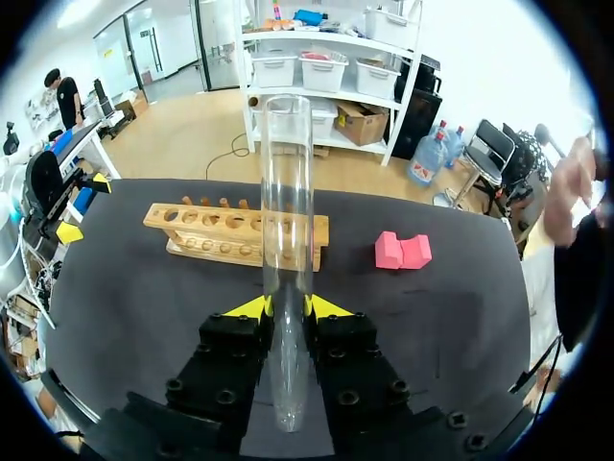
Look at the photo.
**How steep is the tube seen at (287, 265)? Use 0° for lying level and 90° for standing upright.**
31°

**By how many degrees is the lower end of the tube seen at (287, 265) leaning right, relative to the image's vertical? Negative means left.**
1

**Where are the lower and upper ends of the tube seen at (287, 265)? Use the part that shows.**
(292, 431) and (286, 95)

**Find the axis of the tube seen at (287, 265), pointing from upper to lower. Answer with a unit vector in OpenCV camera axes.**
x=0.01, y=1.00, z=-0.02

